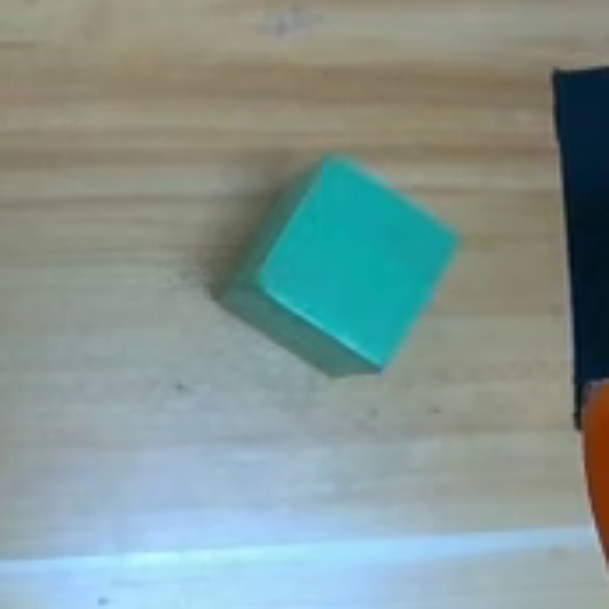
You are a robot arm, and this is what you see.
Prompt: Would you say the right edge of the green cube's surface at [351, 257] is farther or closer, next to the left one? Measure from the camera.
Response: farther

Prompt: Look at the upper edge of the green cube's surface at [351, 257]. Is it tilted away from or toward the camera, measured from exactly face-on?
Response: away from the camera

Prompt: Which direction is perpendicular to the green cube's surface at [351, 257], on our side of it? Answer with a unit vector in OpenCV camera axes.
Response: [0.27, -0.10, -0.96]

